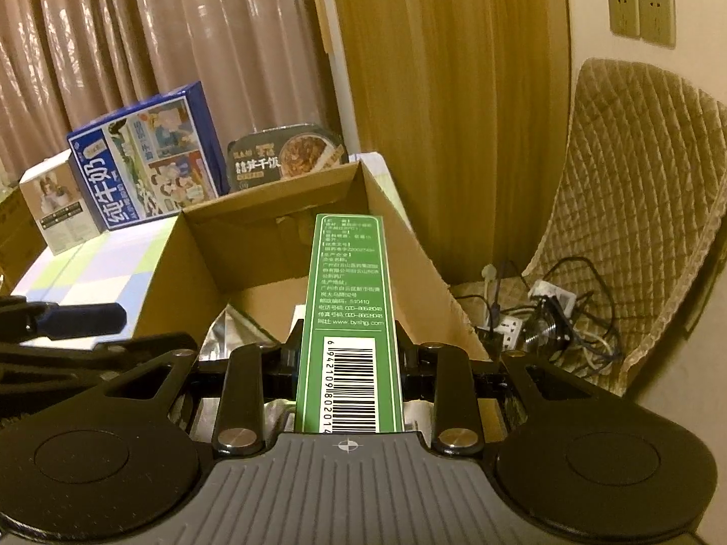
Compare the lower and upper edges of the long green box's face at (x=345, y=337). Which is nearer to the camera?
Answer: Lower.
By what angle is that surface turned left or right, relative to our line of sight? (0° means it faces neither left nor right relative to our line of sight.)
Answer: Right by 2 degrees.
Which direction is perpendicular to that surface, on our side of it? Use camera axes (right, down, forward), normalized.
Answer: [0.06, -0.70, -0.71]
